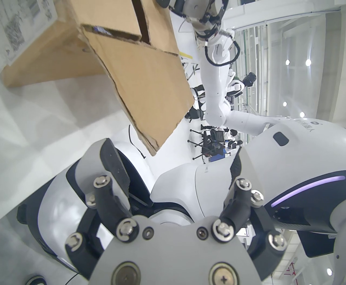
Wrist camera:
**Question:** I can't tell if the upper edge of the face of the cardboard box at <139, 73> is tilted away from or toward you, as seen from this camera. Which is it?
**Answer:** away

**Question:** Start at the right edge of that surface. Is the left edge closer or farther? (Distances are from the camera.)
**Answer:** closer

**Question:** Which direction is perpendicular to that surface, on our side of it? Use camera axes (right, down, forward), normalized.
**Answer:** (0.88, -0.21, -0.43)

